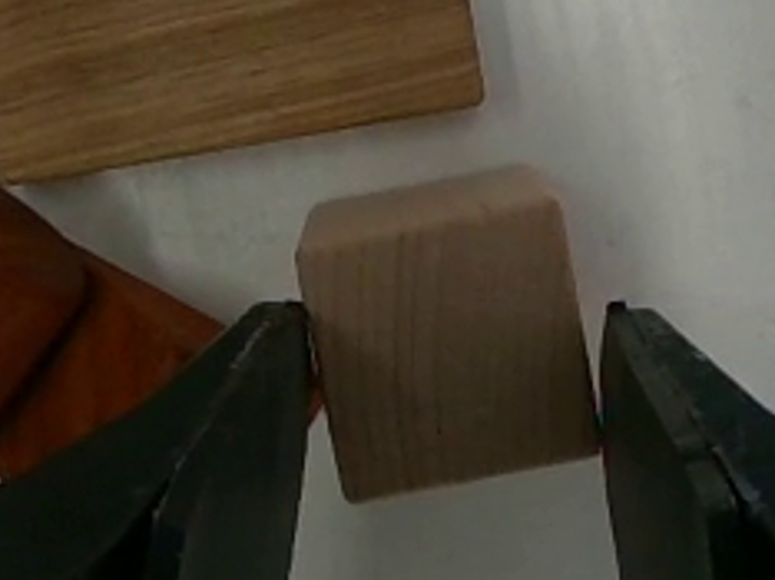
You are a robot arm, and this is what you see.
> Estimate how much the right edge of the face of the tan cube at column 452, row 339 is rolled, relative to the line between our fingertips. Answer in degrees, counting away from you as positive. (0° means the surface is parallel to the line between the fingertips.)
6
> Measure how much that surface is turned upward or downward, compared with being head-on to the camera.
15° down
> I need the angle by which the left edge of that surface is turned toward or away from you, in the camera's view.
5° toward
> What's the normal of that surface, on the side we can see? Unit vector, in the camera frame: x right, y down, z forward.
(0.04, 0.21, -0.98)
